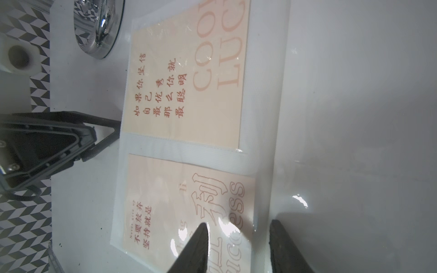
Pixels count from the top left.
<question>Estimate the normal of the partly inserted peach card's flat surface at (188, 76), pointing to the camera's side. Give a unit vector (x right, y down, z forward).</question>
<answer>[-0.54, -0.06, -0.84]</answer>
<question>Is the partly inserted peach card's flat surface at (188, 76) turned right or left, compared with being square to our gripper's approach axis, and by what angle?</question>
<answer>left by 34°</answer>
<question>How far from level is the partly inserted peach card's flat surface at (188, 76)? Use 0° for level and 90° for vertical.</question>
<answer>4°</answer>
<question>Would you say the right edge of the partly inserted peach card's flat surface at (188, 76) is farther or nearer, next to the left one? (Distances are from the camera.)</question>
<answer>nearer</answer>
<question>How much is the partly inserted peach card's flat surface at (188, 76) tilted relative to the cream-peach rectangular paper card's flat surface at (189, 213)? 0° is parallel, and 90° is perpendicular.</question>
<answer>3°</answer>
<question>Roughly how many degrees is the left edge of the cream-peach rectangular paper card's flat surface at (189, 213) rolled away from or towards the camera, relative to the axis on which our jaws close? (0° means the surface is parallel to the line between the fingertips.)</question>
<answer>away by 28°</answer>
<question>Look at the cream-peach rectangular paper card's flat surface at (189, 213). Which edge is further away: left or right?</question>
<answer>left</answer>
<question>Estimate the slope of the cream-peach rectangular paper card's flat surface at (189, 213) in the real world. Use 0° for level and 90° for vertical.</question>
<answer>5°</answer>
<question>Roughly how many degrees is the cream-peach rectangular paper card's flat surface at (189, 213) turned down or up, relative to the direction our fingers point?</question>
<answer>up by 26°</answer>
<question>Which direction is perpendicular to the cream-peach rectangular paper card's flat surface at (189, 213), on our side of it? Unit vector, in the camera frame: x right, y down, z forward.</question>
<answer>[-0.50, -0.02, -0.86]</answer>
